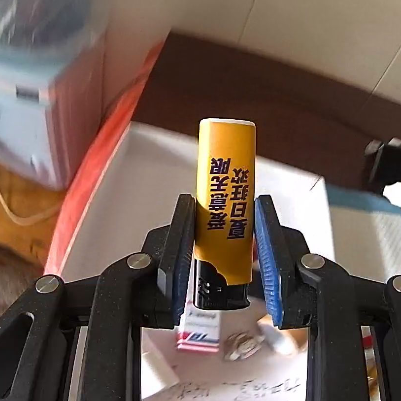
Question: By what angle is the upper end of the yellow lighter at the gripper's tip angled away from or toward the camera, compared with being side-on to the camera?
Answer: 7 degrees toward the camera

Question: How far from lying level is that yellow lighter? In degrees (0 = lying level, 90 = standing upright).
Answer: 37 degrees

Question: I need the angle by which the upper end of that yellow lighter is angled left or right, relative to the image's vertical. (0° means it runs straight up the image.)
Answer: 3 degrees right

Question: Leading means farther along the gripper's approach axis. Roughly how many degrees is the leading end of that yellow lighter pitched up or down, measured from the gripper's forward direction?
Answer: 65 degrees up

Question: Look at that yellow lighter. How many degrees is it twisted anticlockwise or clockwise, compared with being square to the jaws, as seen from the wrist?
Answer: 3 degrees clockwise

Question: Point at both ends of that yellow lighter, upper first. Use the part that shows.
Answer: column 229, row 119 and column 219, row 310

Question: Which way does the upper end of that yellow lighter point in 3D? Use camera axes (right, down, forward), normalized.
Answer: (0.05, -1.00, -0.06)

